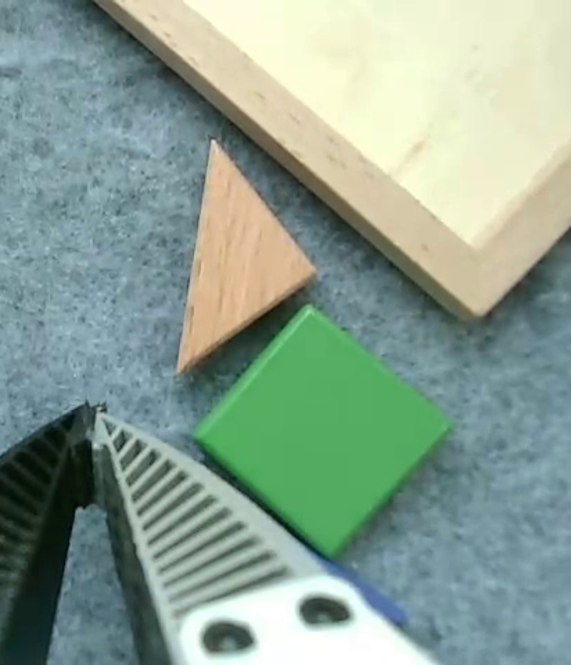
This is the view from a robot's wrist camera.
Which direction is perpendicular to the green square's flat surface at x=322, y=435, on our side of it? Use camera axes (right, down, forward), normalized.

(0.11, -0.09, -0.99)

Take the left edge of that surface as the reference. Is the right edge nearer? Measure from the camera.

no

